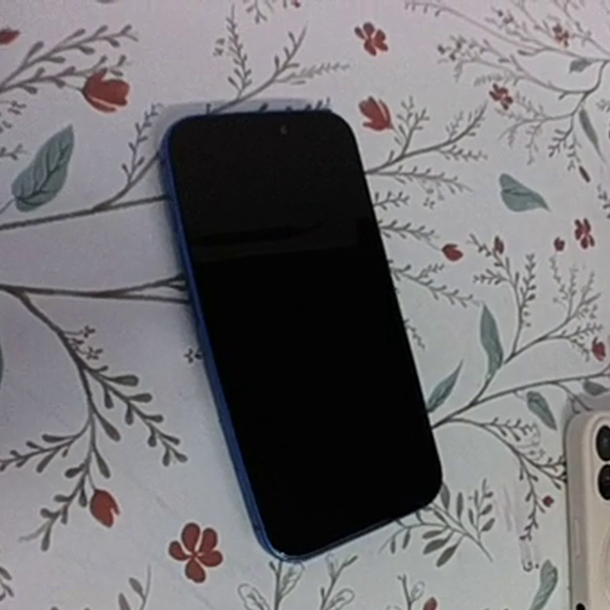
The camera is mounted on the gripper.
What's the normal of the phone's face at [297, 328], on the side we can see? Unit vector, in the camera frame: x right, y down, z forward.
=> (0.43, -0.22, -0.88)
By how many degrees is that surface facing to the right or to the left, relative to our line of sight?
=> Right by 25°.
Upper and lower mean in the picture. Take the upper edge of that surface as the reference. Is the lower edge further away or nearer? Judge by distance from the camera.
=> Nearer.
